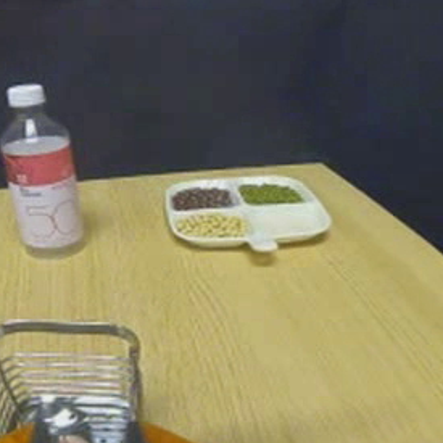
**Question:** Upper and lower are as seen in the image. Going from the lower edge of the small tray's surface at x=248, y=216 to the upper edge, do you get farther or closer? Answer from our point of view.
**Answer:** farther

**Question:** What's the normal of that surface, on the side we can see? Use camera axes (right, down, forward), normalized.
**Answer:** [0.03, -0.86, -0.52]

